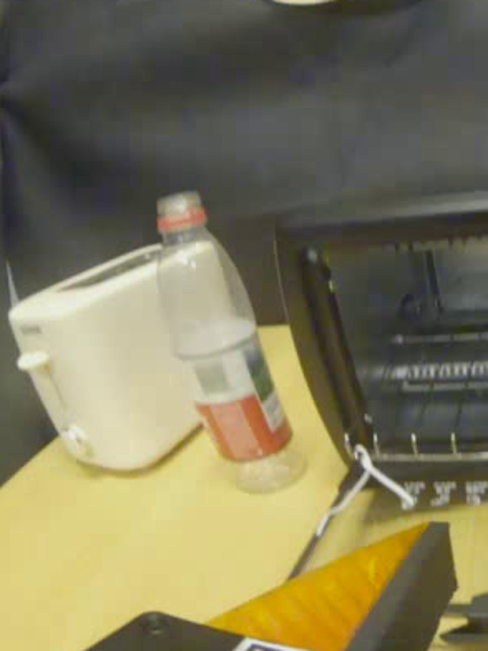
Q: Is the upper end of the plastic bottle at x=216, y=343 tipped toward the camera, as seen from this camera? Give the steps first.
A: Ends: upper x=180, y=194; lower x=276, y=487
Axis, lower to upper (right, down, forward): [-0.26, -0.94, -0.24]
Result: Yep.
